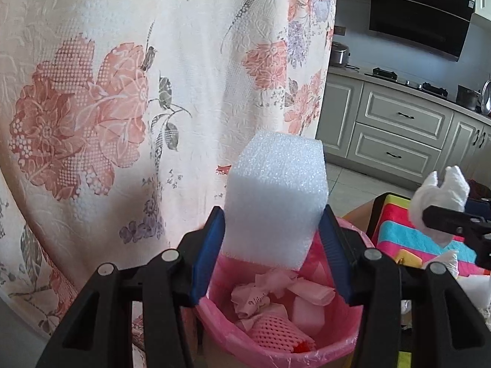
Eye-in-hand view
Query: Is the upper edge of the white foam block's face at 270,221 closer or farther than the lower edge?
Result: Closer
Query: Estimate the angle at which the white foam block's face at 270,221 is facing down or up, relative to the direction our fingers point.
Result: Down by 4°
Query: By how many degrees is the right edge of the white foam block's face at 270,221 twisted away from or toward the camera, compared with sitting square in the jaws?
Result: Toward by 6°
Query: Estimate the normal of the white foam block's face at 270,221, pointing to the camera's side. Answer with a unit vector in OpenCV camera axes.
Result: (-0.20, 0.44, -0.87)
